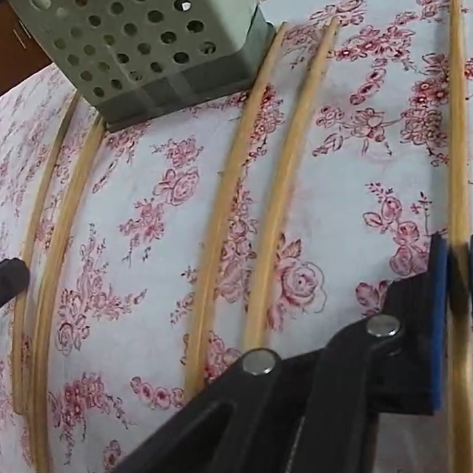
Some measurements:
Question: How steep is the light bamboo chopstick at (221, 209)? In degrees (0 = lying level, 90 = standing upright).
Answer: 1°.

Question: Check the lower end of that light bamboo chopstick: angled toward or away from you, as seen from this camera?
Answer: Toward.

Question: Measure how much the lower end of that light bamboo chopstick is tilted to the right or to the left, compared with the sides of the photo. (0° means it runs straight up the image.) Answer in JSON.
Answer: {"direction": "left", "degrees": 14}

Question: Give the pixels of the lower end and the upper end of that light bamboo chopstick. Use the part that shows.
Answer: (192, 400) and (284, 23)

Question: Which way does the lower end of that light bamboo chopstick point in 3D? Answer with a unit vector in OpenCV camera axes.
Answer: x=-0.22, y=0.91, z=-0.34

